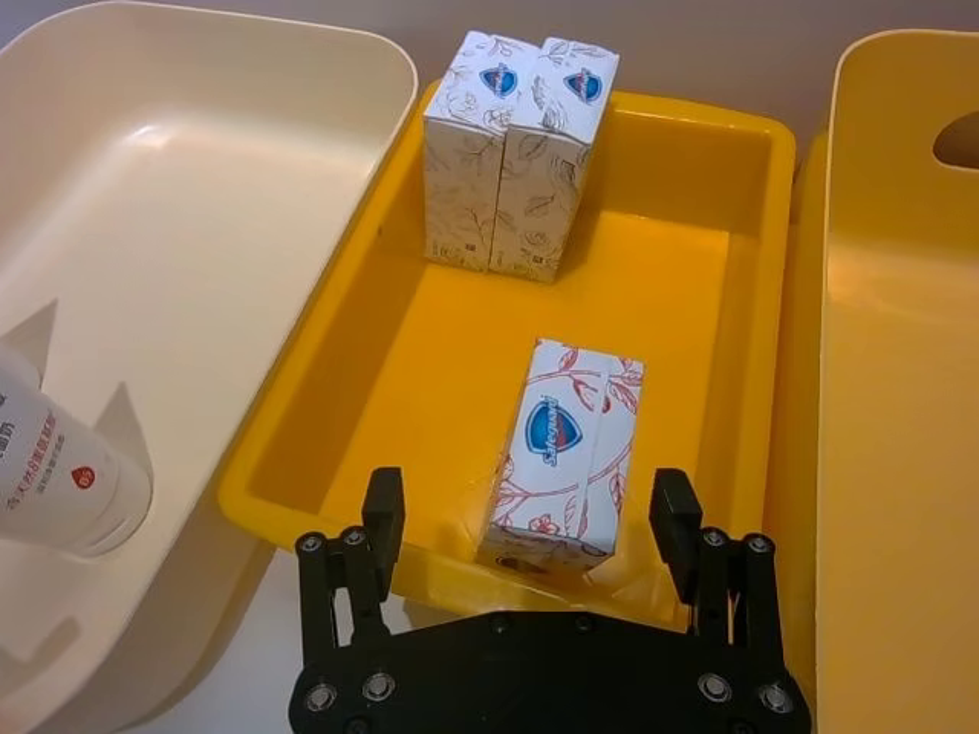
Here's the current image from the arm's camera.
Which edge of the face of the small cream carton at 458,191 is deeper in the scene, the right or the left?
left
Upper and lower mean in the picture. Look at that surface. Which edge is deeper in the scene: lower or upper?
lower
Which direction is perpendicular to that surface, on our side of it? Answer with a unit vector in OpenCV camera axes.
x=-0.26, y=0.85, z=-0.45
